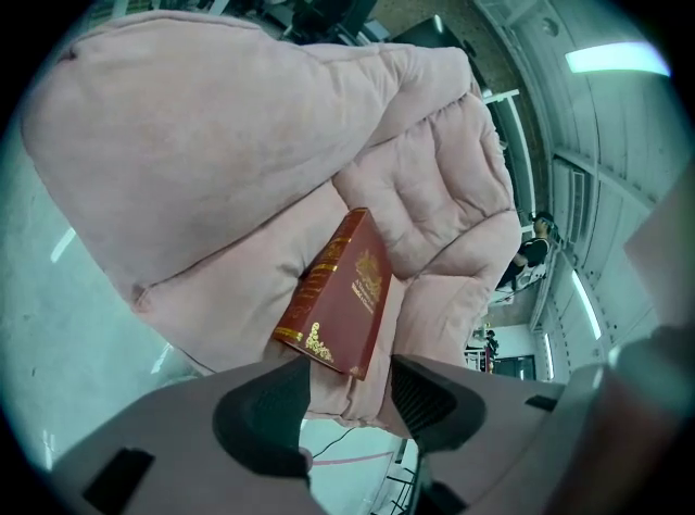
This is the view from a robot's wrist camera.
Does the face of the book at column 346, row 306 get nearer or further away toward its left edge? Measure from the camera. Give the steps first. Normal (right, down, forward): [0.82, -0.14, -0.56]
Result: nearer
